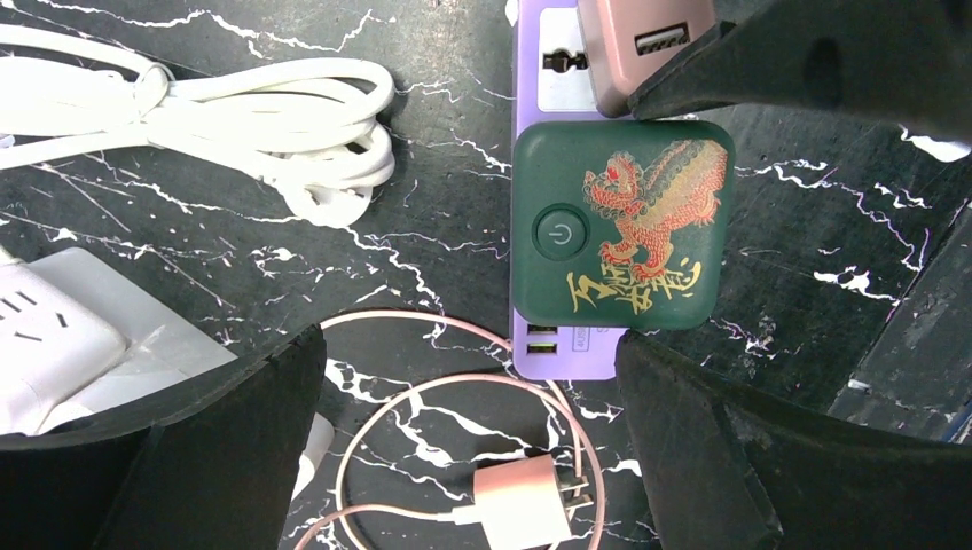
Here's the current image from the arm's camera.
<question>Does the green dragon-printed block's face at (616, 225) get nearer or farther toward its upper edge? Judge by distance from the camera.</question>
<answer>nearer</answer>
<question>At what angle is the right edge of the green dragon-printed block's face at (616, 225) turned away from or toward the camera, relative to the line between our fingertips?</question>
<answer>5 degrees toward</answer>
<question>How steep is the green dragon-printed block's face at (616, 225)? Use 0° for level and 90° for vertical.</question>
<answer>5 degrees</answer>
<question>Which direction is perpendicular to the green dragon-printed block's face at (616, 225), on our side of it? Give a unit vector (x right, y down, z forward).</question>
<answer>x=-0.06, y=0.26, z=-0.96</answer>
